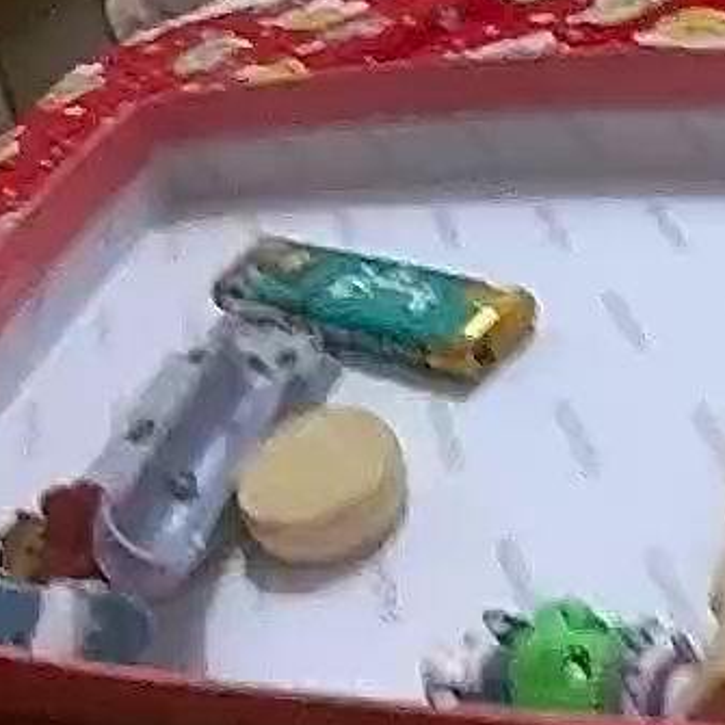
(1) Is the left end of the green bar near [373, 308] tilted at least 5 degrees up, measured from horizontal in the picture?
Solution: Yes.
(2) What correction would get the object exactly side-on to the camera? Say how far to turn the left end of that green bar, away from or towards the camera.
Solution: Turn it towards the camera by 42 degrees.
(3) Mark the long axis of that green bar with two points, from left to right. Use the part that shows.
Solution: [219, 266] and [527, 353]
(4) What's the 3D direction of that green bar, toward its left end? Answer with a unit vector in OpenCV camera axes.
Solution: [-0.72, -0.24, 0.66]
